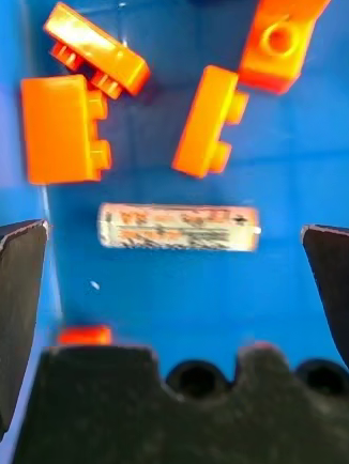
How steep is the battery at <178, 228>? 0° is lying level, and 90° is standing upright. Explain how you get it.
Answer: Ends: right <260, 229>; left <97, 227>
Axis, left to right (right, down, forward): (1.00, 0.02, -0.01)
Up: (-0.02, 0.08, -1.00)
Result: 0°
